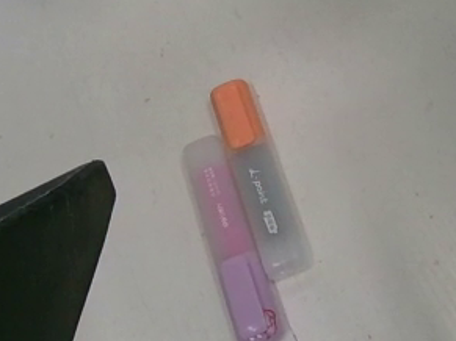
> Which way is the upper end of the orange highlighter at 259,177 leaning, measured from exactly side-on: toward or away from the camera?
away
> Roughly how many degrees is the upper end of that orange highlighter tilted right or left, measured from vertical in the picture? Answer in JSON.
{"direction": "left", "degrees": 20}
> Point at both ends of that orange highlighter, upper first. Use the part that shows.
225,82 and 293,273
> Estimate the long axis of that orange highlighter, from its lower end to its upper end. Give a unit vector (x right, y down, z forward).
[-0.30, -0.89, 0.33]
